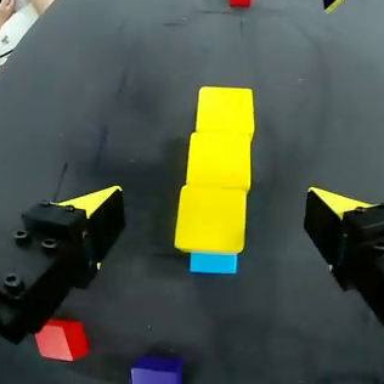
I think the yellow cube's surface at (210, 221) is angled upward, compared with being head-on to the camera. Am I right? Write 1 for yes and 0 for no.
1

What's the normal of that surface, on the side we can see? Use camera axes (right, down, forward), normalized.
x=-0.04, y=-0.30, z=-0.95

